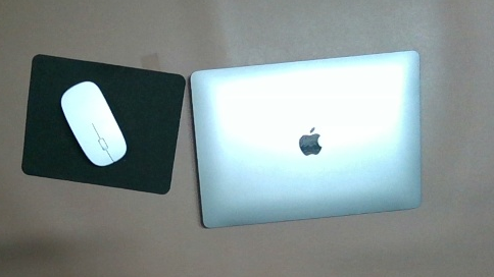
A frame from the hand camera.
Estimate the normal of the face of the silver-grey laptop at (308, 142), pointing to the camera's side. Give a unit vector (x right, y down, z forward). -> [0.19, -0.04, -0.98]
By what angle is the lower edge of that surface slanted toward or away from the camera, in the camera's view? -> Toward by 1°.
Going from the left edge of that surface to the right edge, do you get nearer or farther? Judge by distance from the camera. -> Farther.
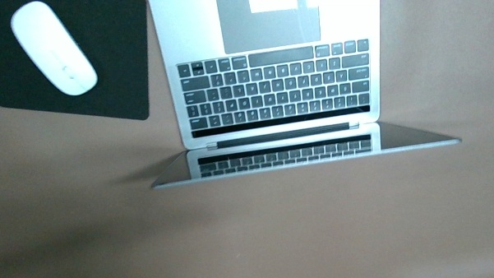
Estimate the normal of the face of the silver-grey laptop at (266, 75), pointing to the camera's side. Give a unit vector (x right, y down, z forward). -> [0.04, 0.20, -0.98]
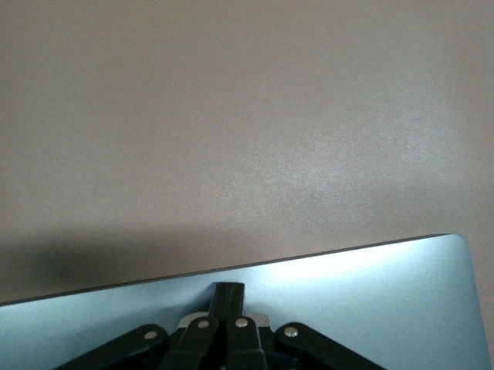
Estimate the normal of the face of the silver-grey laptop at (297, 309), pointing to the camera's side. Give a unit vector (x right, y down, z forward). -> [0.12, -0.12, -0.99]
